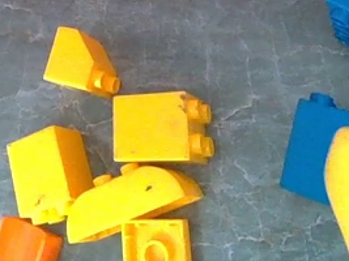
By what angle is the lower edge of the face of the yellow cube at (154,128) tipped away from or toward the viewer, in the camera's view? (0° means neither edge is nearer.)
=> 6° toward
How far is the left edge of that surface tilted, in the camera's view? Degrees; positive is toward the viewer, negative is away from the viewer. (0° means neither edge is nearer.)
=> -20
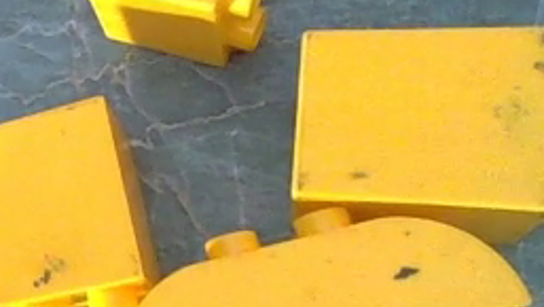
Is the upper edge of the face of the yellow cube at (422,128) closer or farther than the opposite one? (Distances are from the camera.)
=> farther
